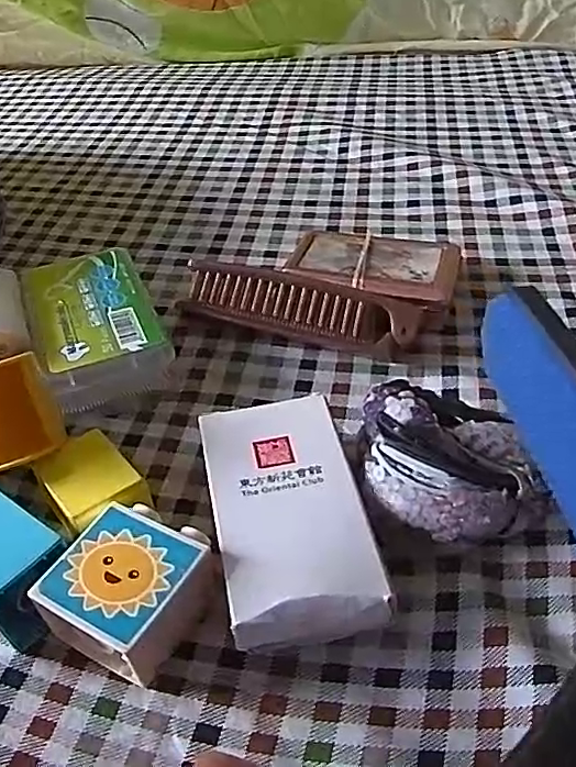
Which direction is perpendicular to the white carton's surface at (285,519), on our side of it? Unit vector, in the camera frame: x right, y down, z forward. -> (-0.01, -0.69, -0.72)
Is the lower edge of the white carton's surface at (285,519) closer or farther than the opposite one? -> closer
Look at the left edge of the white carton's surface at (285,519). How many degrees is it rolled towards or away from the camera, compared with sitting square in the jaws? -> 5 deg away
